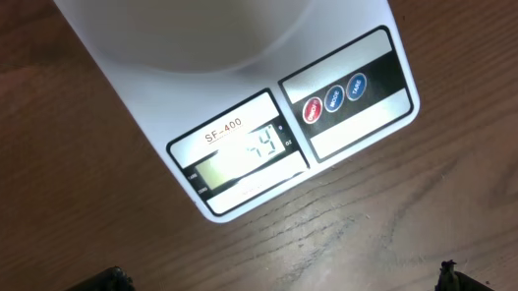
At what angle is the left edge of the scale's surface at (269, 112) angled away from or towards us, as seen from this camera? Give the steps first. Normal (right, down, forward): (0.07, 0.27, -0.96)
Result: Towards by 6 degrees
